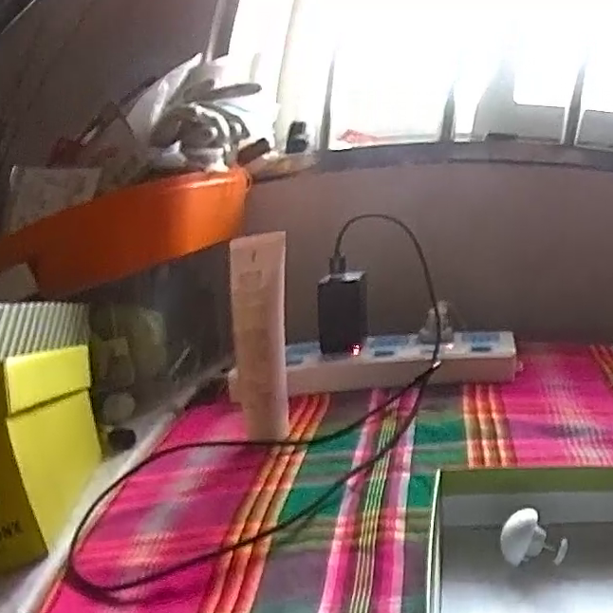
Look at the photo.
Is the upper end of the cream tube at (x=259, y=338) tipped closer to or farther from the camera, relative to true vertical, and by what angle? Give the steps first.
Ends: upper (x=261, y=234); lower (x=265, y=442)
Axis, lower to upper (right, down, forward): (-0.05, -0.99, -0.12)
Up: (-0.11, -0.98, -0.19)
Result: 4° farther

